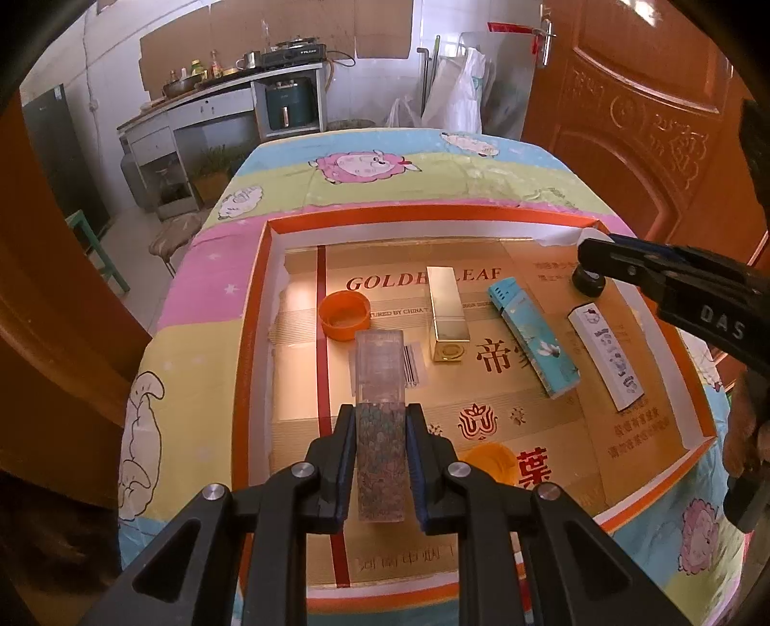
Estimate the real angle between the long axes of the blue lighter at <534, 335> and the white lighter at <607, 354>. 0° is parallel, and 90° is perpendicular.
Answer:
2°
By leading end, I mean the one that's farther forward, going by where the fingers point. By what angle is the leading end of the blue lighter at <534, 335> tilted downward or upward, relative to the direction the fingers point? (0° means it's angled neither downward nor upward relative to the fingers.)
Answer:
Up by 43°
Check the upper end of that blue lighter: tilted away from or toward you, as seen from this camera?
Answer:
Away
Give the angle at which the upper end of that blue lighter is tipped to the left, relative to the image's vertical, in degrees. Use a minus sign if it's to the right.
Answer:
33
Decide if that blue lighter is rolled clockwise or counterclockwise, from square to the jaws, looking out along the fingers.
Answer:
CCW
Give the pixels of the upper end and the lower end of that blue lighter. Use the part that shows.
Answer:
<496, 281> and <567, 391>
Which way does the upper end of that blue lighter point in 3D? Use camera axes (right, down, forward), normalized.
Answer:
[-0.35, -0.76, 0.55]
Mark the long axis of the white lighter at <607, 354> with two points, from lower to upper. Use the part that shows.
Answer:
<632, 404> and <577, 306>
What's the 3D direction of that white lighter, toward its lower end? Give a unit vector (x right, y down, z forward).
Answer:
[0.33, 0.78, -0.53]
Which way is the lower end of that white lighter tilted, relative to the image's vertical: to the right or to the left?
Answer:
Right
